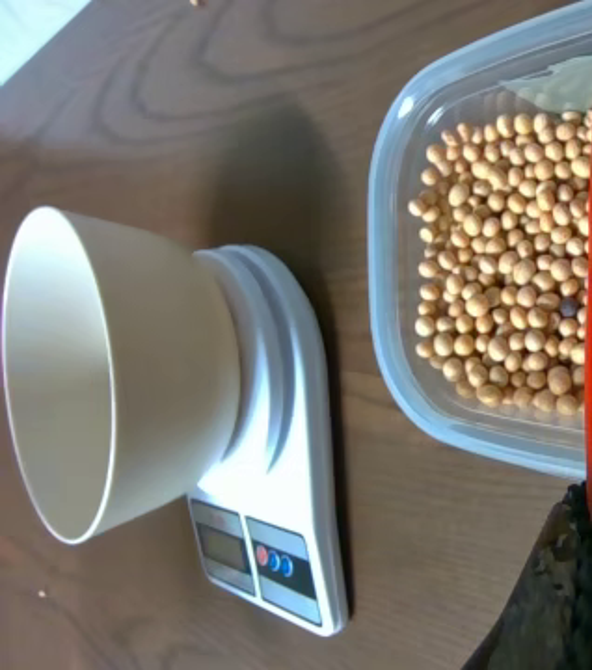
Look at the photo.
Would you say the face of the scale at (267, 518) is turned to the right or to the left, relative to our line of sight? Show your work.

Normal (right, down, forward): (-0.86, 0.17, -0.48)
Result: to the left

